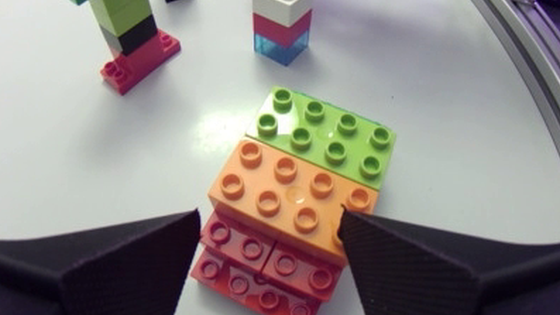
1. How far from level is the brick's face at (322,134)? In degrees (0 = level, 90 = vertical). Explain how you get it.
Normal (right, down, forward): [0.05, -0.46, -0.89]
Up: [0.03, -0.47, -0.88]
Result: 1 degree
